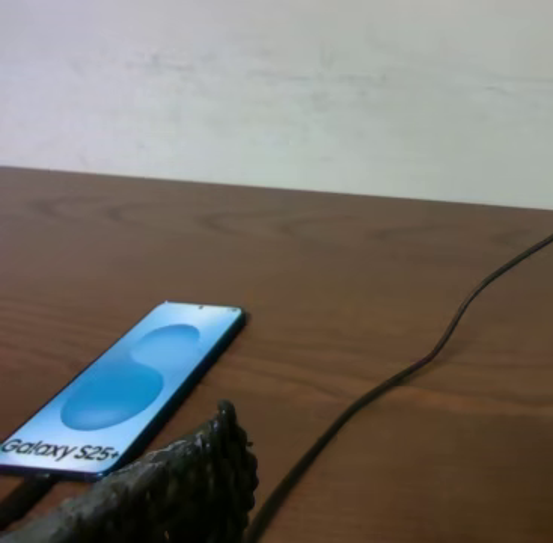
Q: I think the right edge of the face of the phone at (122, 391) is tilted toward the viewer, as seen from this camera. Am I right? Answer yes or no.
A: Yes
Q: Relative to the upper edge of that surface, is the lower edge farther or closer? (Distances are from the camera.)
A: Closer
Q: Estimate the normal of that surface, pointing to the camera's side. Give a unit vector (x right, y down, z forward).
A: x=-0.16, y=-0.85, z=-0.49
